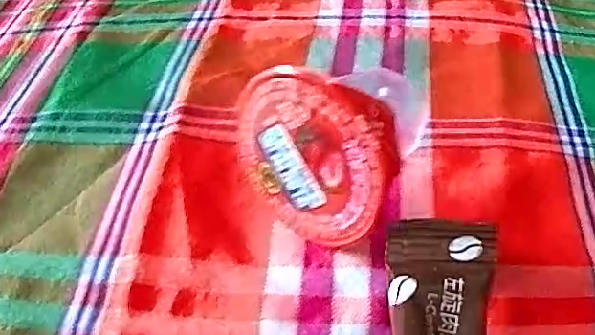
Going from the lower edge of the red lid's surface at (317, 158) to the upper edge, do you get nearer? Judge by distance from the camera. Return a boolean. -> true
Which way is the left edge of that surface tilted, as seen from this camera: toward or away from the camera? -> away
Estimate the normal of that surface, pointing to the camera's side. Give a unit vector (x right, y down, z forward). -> x=-0.59, y=0.42, z=-0.69
